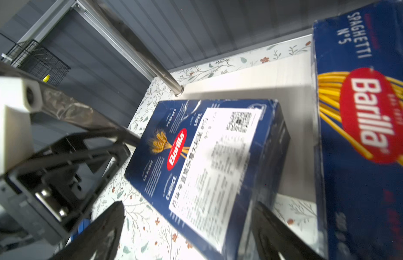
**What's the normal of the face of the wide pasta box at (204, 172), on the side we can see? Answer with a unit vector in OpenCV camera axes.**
(-0.57, -0.42, -0.71)

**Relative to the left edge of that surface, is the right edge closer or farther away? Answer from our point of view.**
closer

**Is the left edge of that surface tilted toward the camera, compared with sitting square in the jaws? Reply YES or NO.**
NO

